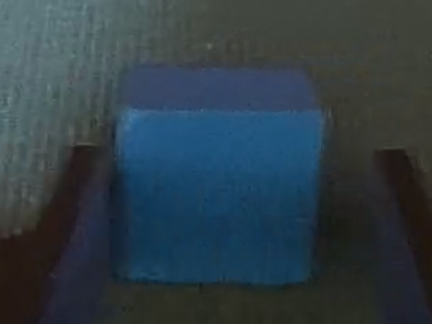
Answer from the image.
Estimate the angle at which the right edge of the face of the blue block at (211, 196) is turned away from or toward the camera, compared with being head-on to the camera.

Toward by 2°

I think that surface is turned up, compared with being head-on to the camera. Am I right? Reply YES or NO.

NO

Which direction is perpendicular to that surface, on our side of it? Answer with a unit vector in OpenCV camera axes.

x=-0.02, y=0.42, z=-0.91

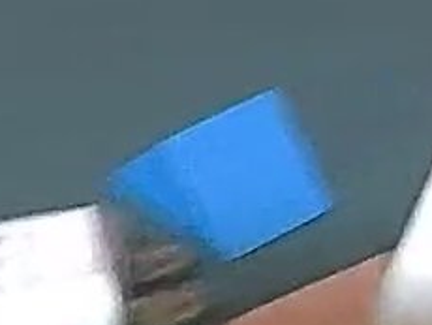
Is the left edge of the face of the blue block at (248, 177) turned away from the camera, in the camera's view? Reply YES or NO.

NO

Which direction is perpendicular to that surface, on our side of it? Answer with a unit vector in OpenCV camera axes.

x=0.47, y=-0.21, z=-0.86

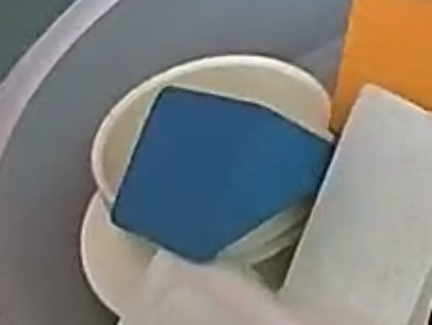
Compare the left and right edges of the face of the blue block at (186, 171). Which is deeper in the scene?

Left

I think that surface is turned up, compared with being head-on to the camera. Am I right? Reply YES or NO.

YES

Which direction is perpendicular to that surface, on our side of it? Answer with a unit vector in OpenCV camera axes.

x=-0.60, y=-0.37, z=-0.71

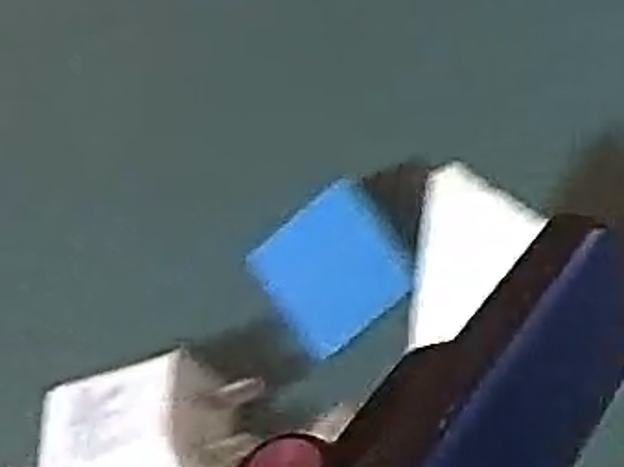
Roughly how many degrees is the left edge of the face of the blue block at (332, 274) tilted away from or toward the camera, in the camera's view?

Away by 7°

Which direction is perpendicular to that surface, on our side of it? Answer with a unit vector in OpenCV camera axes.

x=-0.13, y=0.09, z=-0.99

